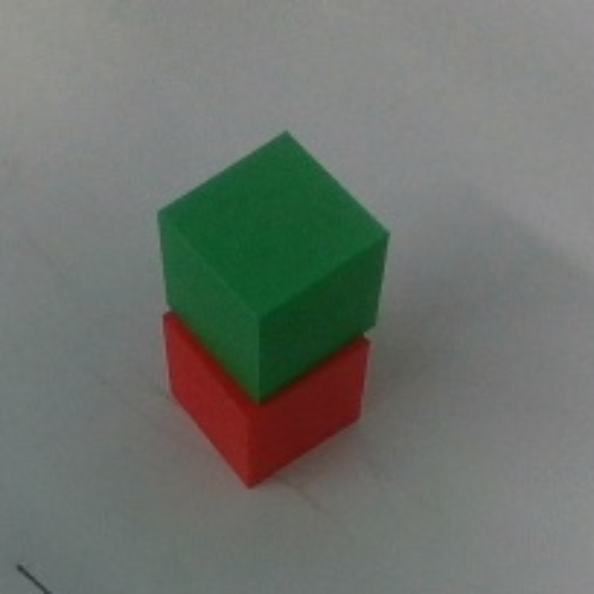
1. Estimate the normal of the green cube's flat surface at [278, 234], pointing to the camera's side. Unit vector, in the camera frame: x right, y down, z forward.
[0.00, -0.56, -0.83]
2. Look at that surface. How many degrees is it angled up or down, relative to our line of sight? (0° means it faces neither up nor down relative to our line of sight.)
36 deg up
